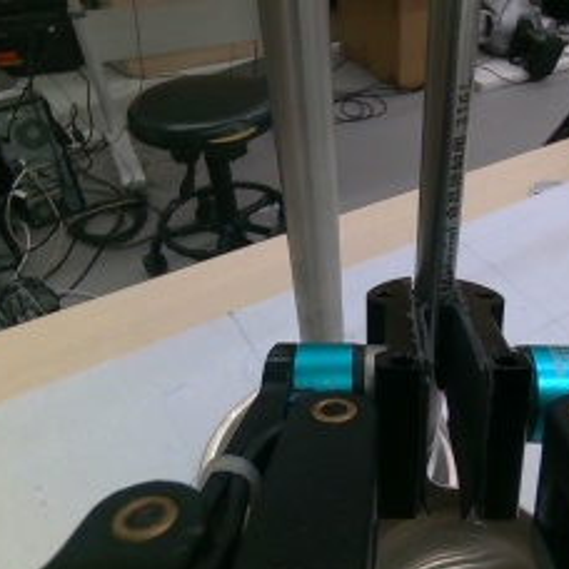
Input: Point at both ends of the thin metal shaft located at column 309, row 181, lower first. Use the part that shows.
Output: column 323, row 342 and column 293, row 0
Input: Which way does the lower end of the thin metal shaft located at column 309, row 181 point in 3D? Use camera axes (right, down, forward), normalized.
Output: (0.11, 0.77, 0.63)
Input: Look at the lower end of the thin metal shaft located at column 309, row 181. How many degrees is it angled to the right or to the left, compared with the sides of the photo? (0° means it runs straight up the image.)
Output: To the right by 5°
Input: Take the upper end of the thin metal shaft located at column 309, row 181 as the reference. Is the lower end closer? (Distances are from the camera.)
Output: No
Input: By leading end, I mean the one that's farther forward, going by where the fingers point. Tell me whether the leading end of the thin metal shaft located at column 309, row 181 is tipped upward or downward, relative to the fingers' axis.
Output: Downward
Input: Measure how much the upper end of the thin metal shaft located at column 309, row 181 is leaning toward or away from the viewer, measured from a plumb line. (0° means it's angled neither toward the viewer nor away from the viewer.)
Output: Away from the viewer by 2°
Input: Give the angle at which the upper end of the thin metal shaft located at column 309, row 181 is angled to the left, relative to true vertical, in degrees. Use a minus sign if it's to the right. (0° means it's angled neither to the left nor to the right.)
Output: 1
